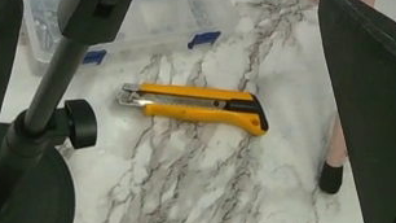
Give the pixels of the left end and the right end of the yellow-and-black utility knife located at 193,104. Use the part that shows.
118,96 and 269,113
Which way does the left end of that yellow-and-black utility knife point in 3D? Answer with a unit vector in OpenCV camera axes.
(-0.93, -0.10, -0.37)
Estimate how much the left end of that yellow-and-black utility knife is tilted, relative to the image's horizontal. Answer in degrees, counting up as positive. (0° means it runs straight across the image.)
7
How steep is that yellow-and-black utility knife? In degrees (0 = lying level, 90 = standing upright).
2°.
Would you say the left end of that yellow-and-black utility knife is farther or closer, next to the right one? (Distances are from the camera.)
Closer.
